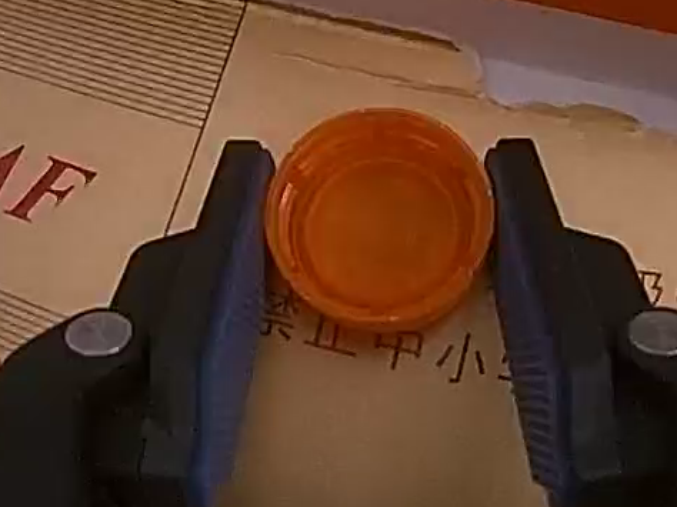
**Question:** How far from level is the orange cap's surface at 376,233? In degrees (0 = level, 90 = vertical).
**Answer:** 9 degrees

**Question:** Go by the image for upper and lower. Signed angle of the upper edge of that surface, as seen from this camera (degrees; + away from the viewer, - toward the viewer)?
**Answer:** 3

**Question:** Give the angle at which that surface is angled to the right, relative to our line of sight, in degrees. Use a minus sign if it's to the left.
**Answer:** -3

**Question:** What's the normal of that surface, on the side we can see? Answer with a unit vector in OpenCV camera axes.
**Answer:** x=-0.10, y=-0.02, z=-0.99

